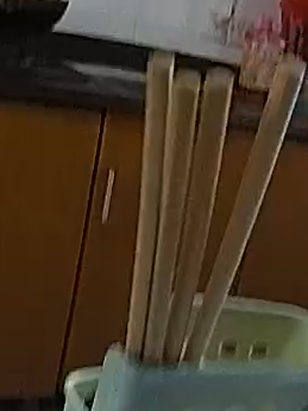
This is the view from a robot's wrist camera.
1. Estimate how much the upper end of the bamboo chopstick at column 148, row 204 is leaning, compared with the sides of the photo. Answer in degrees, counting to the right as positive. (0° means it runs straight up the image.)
5
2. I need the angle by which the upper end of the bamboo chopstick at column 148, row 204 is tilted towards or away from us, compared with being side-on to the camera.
towards by 40°
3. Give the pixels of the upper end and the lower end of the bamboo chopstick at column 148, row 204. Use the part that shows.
column 159, row 51 and column 132, row 358
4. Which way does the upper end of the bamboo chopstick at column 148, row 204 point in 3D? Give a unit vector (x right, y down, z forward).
[0.09, -0.78, -0.62]
